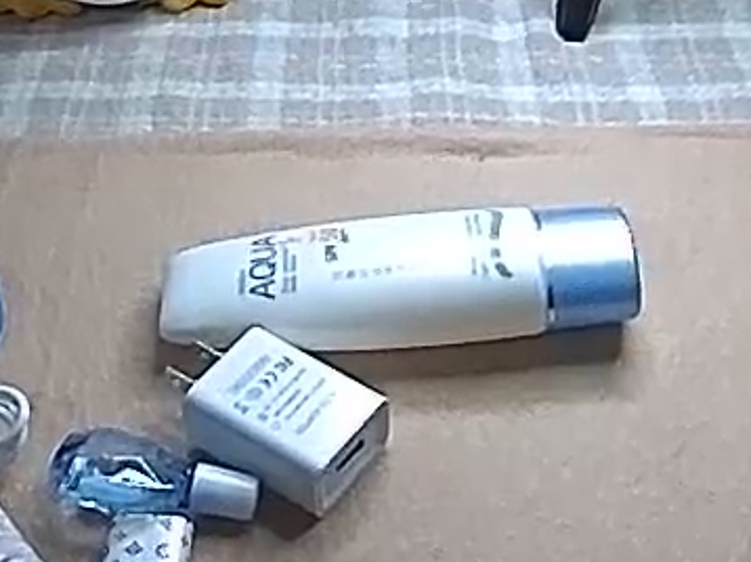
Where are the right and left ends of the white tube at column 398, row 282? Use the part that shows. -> column 638, row 264 and column 158, row 296
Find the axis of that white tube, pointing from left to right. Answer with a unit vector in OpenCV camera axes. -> (1.00, -0.06, -0.04)
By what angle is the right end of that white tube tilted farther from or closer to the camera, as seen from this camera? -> closer by 2 deg
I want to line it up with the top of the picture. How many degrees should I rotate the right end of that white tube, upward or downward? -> turn it down by 4 deg
